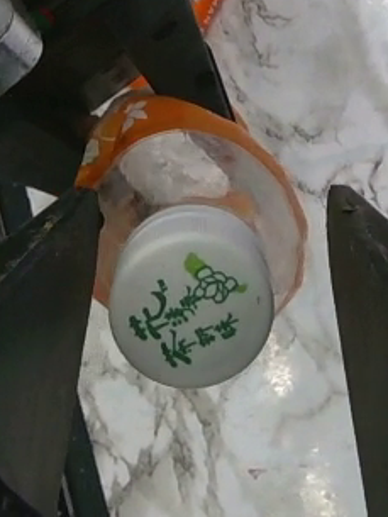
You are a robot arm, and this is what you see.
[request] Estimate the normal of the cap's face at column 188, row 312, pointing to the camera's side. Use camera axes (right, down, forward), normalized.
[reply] (-0.22, 0.21, -0.95)
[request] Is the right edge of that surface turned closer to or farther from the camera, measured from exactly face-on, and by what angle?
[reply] closer by 14 degrees
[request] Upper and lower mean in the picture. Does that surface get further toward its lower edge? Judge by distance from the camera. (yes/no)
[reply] yes
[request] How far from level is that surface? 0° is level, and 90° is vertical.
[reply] 7 degrees
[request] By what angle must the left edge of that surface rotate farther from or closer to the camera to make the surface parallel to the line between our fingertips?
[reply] turn it closer to the camera by 9 degrees
